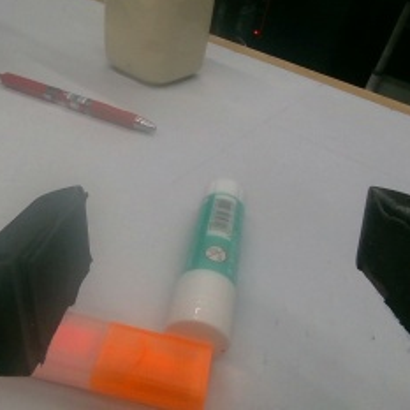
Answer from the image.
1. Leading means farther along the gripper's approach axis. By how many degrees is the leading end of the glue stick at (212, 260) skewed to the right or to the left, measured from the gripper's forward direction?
11° right
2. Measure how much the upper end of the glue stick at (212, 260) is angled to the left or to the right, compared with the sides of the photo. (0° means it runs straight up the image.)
11° right
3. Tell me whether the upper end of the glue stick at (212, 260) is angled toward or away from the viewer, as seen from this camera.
away
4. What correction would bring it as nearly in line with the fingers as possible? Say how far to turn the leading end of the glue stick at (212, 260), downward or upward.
turn it 20° down
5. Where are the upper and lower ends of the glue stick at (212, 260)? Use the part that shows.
(228, 179) and (196, 346)
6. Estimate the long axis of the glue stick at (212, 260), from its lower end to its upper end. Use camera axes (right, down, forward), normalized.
[0.15, -0.61, 0.78]
